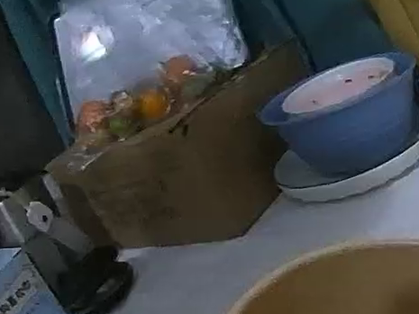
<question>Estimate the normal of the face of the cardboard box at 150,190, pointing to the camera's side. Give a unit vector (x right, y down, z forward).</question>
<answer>(-0.53, 0.54, -0.65)</answer>
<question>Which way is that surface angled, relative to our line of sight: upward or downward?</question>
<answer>Downward.</answer>
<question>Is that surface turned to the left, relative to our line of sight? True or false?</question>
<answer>True.</answer>
